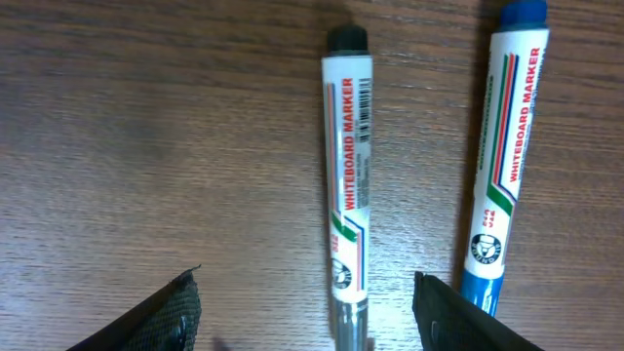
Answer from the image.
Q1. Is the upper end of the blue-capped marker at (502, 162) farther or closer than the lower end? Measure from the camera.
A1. closer

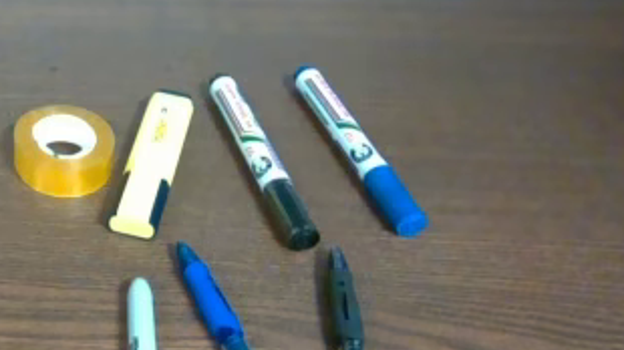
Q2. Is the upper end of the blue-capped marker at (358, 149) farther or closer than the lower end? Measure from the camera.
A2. farther

